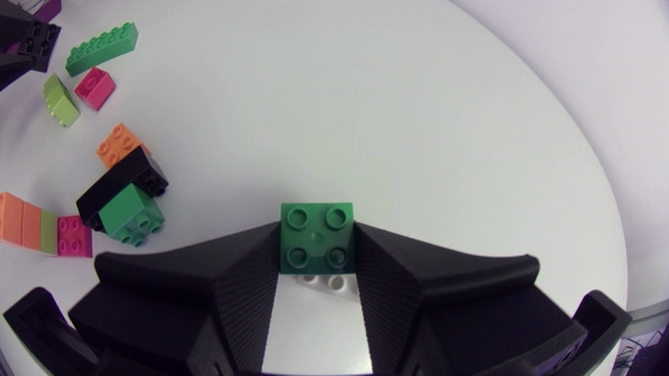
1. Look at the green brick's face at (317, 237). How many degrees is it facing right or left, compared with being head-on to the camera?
1 degree right.
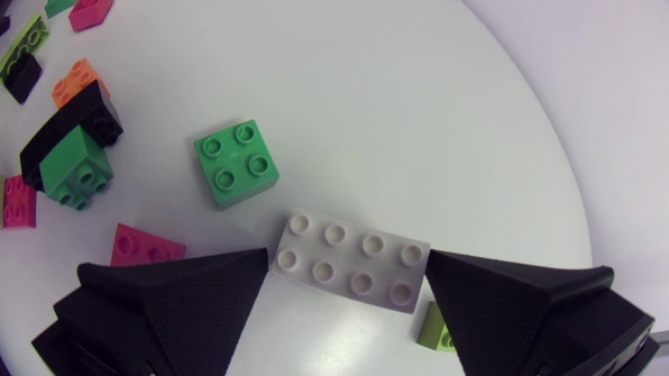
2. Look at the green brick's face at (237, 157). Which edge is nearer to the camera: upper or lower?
Lower.
